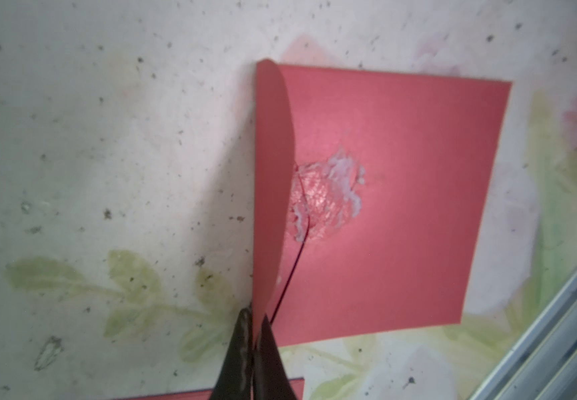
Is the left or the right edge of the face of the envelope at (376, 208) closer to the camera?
The left edge
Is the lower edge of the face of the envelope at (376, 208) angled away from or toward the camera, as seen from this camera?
Away from the camera
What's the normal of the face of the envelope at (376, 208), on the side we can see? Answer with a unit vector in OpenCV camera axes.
(0.32, 0.21, -0.93)
